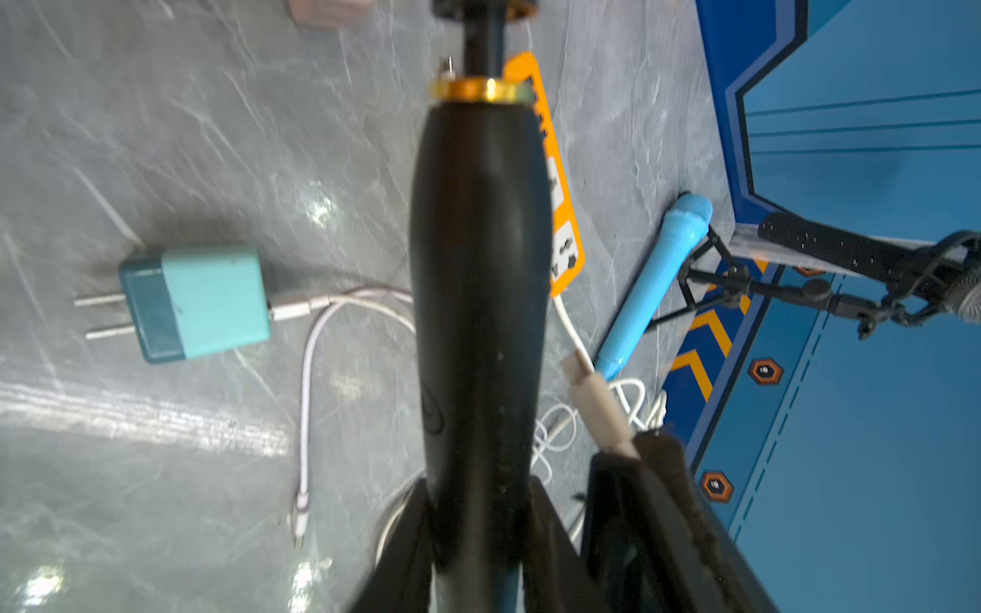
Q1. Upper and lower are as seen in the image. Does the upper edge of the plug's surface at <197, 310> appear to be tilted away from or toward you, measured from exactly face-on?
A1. Toward me.

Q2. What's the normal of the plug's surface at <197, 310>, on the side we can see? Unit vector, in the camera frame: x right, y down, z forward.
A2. (0.65, 0.27, -0.71)

